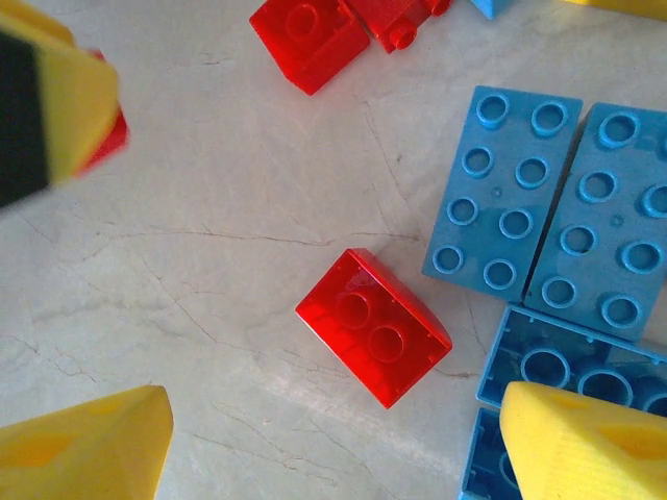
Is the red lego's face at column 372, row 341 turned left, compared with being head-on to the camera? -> Yes
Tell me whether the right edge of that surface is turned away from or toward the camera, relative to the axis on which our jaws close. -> Toward
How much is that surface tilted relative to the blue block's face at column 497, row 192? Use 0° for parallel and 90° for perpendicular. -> 8 degrees
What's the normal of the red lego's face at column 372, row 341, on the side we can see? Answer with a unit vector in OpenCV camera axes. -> x=-0.28, y=-0.08, z=-0.96
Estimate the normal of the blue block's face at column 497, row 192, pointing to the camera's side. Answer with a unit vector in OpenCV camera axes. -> x=-0.38, y=0.01, z=-0.93
